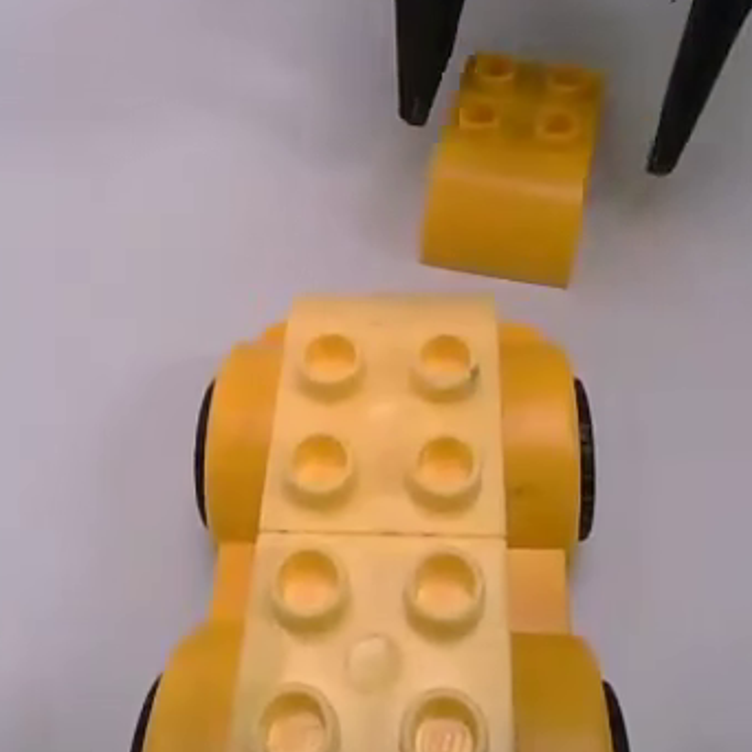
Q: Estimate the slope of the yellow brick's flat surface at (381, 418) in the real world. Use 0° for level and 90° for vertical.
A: 2°
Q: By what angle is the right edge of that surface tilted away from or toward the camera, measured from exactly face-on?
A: 2° toward
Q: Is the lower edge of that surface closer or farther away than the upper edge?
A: Closer
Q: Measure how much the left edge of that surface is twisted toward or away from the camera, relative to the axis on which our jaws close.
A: 1° away
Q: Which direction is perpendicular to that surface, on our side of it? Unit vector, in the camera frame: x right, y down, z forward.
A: x=-0.04, y=-0.52, z=-0.85
